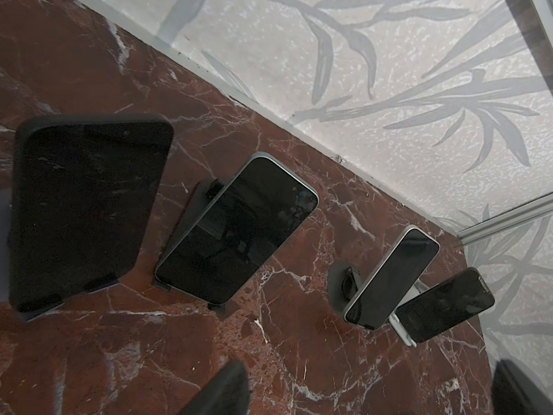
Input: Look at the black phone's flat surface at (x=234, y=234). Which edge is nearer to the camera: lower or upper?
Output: Upper.
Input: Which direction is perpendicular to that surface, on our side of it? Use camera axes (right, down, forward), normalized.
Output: (0.04, 0.53, -0.85)
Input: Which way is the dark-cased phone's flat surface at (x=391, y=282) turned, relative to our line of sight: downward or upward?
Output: Down.
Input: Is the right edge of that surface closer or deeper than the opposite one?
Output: Deeper.
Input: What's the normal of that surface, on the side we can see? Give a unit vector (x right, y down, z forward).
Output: (0.19, 0.46, -0.87)
